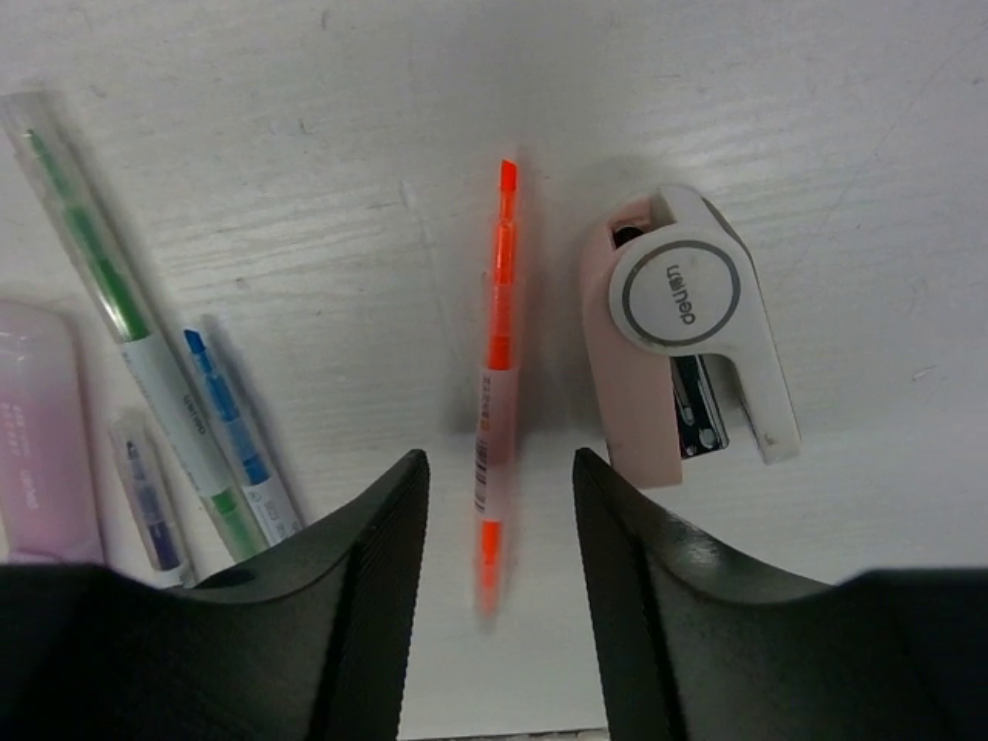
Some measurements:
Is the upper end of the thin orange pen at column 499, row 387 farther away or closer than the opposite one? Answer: closer
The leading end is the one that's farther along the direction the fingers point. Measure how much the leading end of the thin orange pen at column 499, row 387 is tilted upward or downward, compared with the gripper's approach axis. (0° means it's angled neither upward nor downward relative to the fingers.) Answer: up by 70°
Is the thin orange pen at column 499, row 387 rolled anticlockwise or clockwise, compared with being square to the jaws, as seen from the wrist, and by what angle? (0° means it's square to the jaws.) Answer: clockwise by 3°
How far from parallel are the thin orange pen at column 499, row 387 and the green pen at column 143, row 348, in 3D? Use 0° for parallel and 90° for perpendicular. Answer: 11°
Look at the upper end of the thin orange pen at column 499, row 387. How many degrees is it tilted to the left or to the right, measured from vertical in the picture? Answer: right by 3°
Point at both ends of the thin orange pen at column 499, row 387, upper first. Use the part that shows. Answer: column 510, row 161 and column 488, row 615
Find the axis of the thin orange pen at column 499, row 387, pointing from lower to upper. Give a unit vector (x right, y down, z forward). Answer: (0.04, -0.87, -0.48)
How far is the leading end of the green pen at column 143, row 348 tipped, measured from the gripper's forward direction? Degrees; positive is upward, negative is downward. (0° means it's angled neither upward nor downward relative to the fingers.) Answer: 71
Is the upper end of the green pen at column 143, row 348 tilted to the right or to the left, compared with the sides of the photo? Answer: left
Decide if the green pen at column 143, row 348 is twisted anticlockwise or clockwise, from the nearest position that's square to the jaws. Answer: anticlockwise
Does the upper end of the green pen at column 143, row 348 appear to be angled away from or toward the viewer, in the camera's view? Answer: toward
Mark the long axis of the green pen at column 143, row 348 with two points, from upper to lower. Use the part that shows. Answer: column 11, row 94 and column 251, row 556
